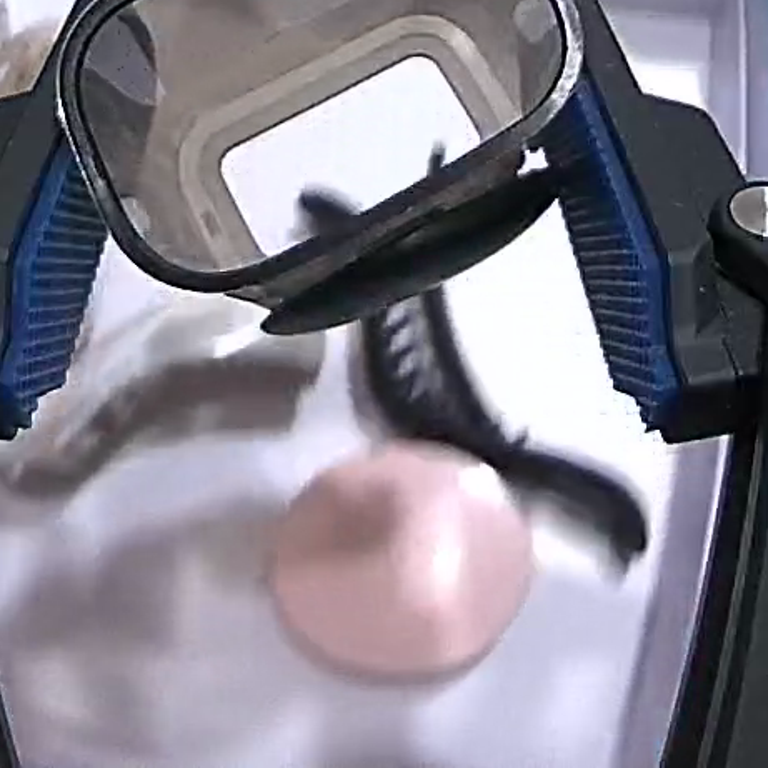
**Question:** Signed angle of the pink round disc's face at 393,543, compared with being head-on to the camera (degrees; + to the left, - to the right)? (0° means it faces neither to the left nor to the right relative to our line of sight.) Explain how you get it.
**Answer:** Normal (right, down, forward): x=-0.06, y=-0.22, z=-0.97
Result: 3

